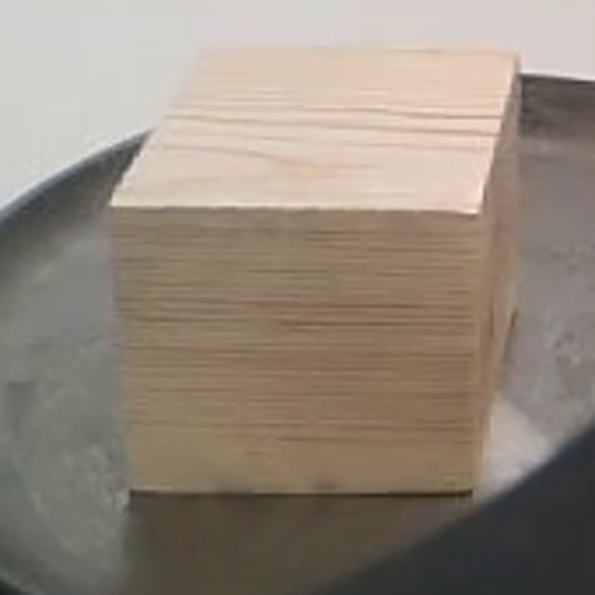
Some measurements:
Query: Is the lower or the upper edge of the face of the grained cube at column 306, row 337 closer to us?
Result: The upper edge.
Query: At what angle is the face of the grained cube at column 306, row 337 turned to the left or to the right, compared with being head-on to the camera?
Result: To the left by 11 degrees.
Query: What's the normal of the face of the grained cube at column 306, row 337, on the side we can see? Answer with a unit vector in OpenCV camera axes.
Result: x=-0.16, y=0.52, z=-0.84
